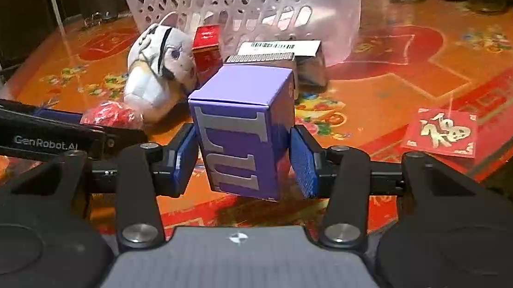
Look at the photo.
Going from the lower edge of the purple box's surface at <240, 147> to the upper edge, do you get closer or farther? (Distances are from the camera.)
closer
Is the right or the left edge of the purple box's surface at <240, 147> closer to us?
the right edge
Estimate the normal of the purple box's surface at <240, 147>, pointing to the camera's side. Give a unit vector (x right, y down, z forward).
[-0.28, 0.54, -0.80]
